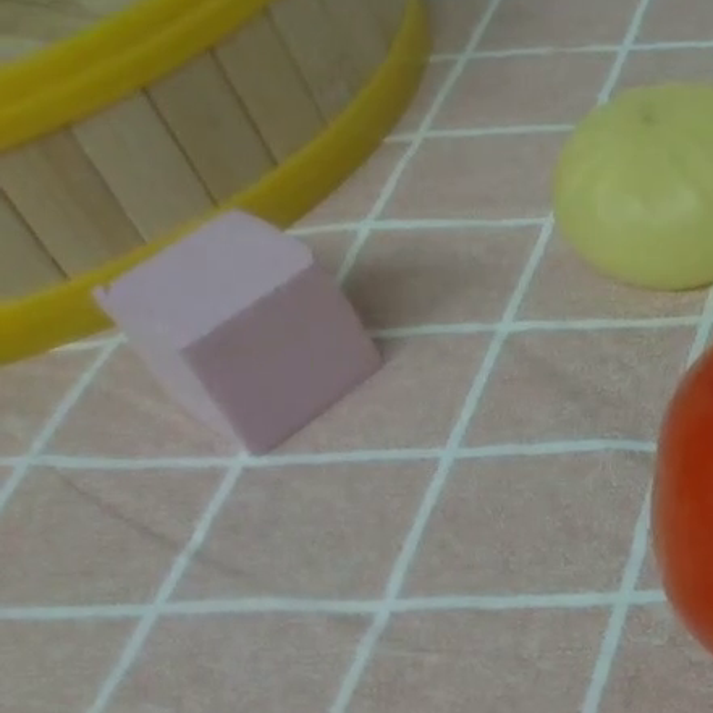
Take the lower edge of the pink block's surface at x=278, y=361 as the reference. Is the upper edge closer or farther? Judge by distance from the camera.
Closer

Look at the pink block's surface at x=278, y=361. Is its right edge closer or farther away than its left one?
Farther away

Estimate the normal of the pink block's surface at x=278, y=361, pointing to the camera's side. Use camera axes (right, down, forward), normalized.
[0.54, 0.39, -0.74]

